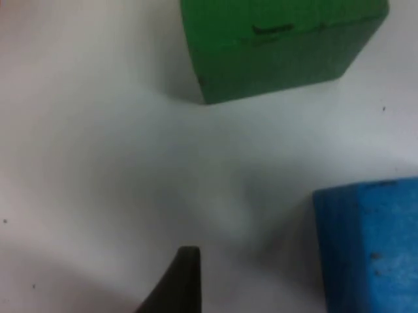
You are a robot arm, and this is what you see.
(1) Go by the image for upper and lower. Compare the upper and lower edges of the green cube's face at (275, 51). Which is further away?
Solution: the lower edge
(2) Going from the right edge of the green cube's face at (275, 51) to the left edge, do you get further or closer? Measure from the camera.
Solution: closer
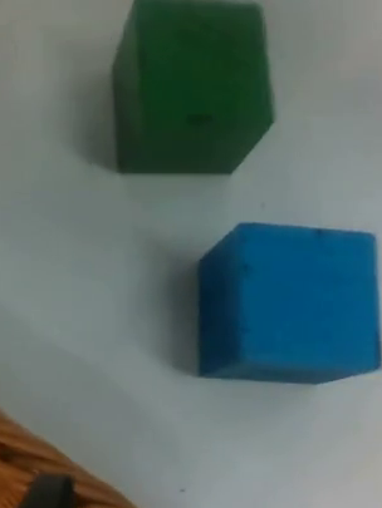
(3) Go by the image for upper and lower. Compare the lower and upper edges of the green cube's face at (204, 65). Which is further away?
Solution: the upper edge
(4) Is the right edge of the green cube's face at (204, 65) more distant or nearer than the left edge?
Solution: more distant
